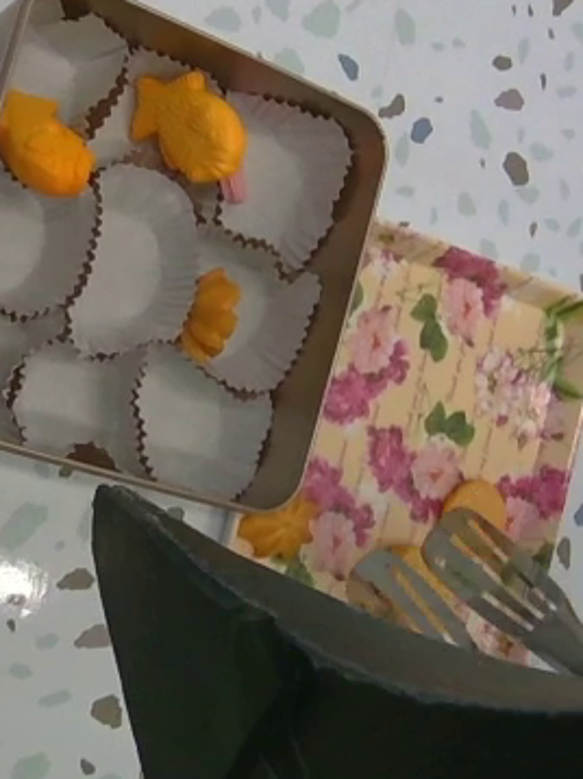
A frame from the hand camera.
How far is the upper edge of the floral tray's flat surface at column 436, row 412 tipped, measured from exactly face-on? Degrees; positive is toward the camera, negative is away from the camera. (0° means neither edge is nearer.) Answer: 7
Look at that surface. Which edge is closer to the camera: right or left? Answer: Left.
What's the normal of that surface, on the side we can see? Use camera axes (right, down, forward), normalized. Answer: (0.66, 0.06, -0.75)
